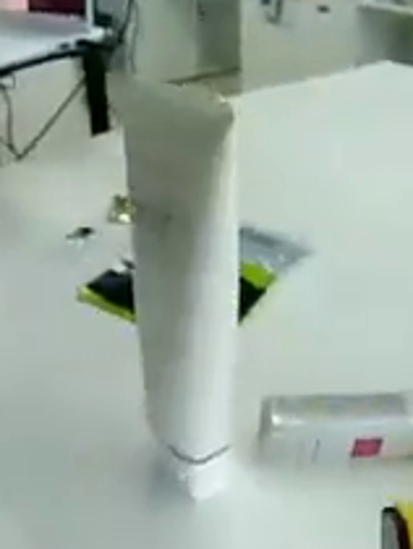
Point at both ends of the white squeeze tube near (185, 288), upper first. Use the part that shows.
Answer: (172, 79) and (193, 498)
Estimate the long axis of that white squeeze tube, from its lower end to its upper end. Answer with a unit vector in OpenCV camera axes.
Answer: (-0.03, -0.86, -0.50)
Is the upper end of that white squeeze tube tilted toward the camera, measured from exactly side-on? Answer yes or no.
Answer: yes
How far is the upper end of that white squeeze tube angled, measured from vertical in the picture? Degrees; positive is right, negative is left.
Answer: -3
